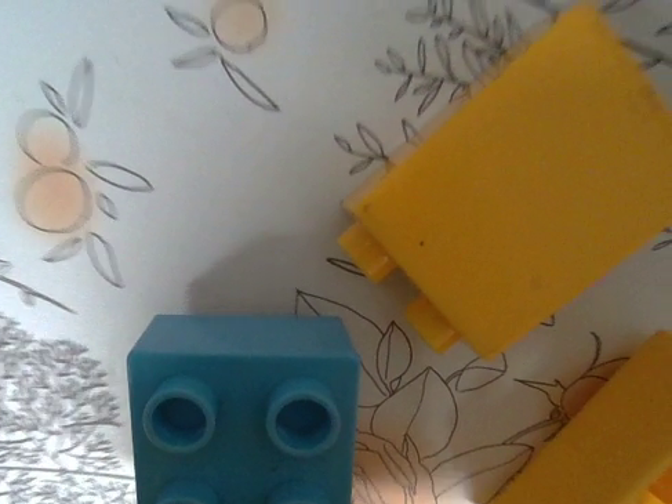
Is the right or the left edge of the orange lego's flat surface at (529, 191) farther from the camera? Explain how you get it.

Normal (right, down, forward): x=0.10, y=0.13, z=-0.99
Result: The right edge

